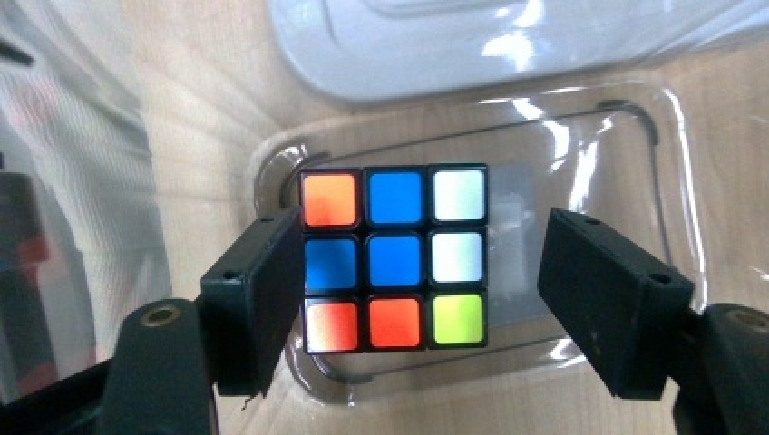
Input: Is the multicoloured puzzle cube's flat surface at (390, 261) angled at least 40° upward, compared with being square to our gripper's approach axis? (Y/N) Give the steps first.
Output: Normal (right, down, forward): x=0.07, y=0.03, z=-1.00
Fingers: x=-0.01, y=-0.30, z=0.96
Result: N
